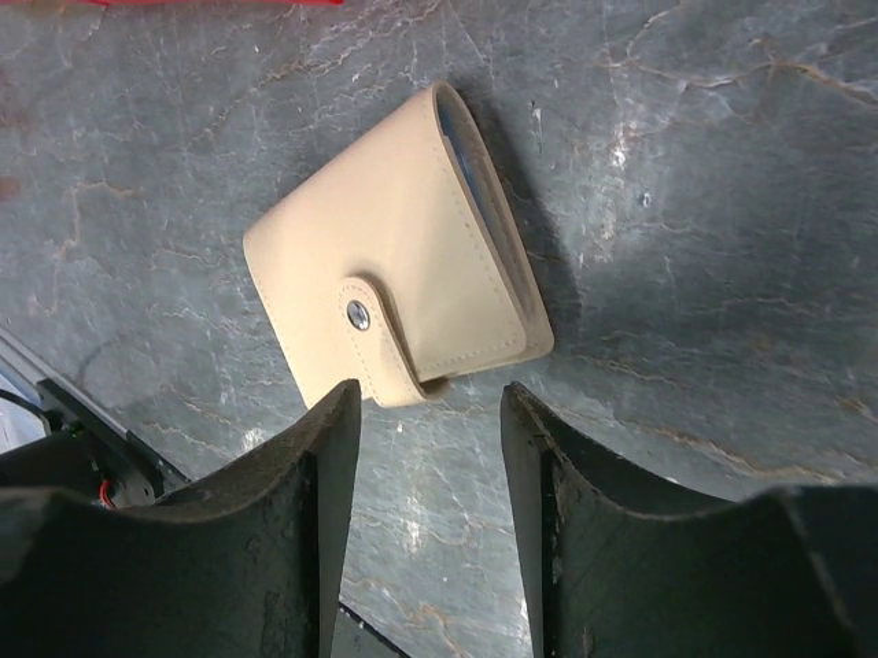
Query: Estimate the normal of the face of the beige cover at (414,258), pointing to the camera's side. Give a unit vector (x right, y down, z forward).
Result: x=-0.61, y=0.28, z=-0.74
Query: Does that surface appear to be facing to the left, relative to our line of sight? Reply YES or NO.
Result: YES
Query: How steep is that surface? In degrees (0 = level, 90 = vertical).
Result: 1 degree
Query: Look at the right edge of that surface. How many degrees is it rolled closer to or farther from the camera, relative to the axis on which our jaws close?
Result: closer by 38 degrees
